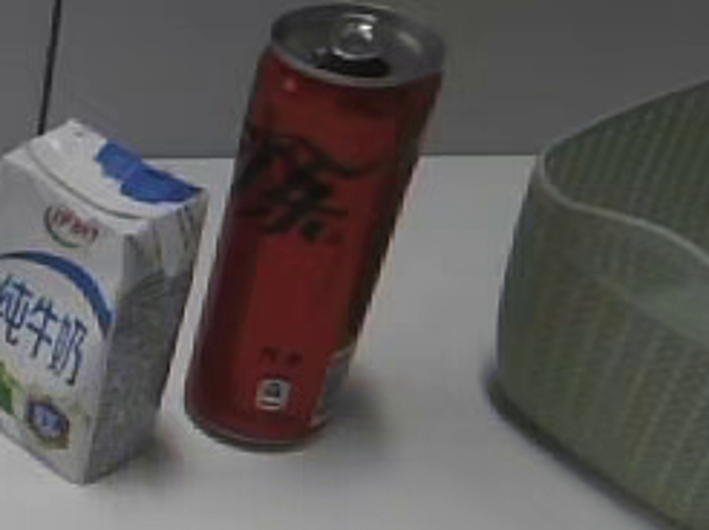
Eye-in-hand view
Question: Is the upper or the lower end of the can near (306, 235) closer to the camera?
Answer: The upper end.

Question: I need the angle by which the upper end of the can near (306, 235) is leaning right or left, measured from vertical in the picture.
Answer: Right by 14°.

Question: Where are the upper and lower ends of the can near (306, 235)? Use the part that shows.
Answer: (362, 3) and (254, 445)

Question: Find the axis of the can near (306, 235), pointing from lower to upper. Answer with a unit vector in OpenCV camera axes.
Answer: [0.18, -0.85, -0.49]

